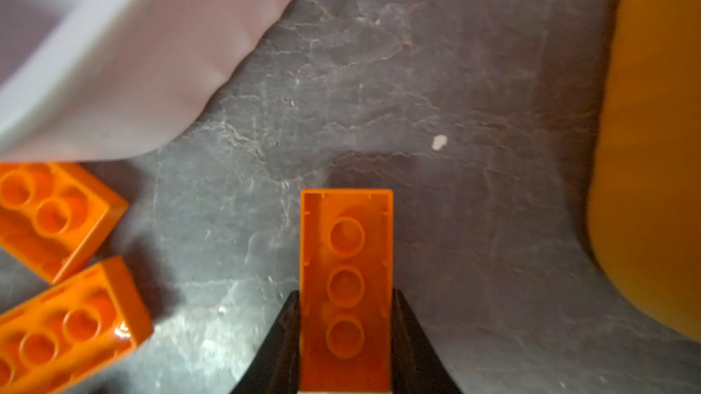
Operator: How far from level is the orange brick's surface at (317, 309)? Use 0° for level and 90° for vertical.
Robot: 5°
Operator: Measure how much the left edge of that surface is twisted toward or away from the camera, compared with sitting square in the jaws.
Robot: 1° away
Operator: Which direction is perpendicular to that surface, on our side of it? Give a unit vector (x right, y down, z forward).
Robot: [0.02, 0.02, -1.00]
